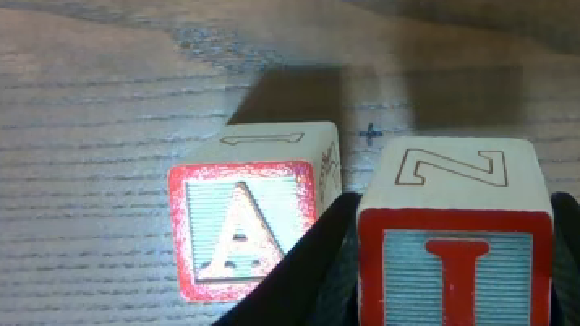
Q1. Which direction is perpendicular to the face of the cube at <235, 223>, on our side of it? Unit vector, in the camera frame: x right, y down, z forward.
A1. (-0.24, 0.32, -0.92)

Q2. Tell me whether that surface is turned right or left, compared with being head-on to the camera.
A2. left

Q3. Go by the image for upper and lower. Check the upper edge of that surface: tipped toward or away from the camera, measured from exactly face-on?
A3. toward

